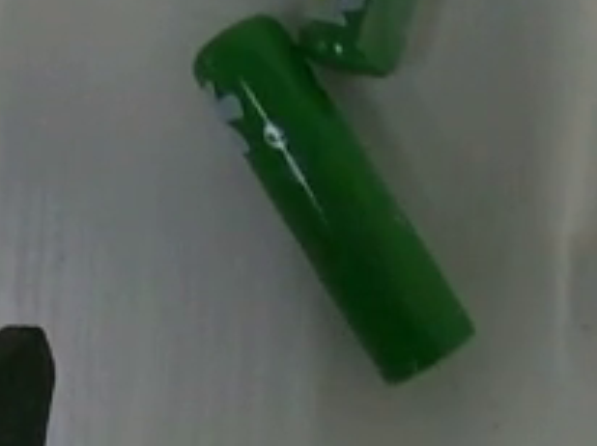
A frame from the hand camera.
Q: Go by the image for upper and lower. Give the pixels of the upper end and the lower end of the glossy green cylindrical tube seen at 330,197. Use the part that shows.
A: 224,31 and 435,362
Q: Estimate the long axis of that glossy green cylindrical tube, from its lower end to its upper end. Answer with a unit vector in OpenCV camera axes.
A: [-0.54, -0.84, -0.03]
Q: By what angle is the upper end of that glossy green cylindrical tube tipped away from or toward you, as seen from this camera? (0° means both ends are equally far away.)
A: 2 deg toward.
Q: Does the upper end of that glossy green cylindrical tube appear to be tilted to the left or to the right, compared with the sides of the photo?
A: Left.
